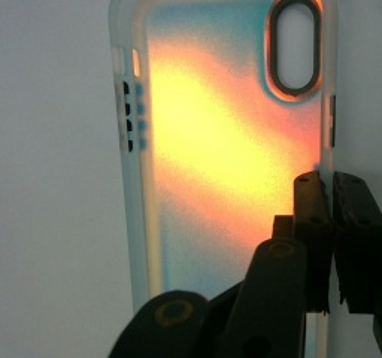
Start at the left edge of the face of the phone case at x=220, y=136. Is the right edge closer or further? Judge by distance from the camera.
closer
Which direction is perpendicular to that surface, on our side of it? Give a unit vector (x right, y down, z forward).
(-0.48, 0.17, -0.86)
